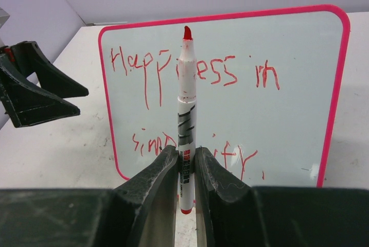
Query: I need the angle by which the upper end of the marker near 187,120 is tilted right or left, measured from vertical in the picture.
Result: 0 degrees
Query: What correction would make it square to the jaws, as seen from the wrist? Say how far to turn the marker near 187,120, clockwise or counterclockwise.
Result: 0 degrees
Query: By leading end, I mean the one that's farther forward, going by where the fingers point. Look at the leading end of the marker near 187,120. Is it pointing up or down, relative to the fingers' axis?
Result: up
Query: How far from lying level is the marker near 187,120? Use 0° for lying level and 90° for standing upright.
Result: 54 degrees
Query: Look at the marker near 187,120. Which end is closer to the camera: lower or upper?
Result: the upper end
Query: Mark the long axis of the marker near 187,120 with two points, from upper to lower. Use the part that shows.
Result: 187,26 and 186,213
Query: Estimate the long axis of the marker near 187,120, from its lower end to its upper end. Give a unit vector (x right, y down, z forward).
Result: [0.00, -0.90, -0.43]
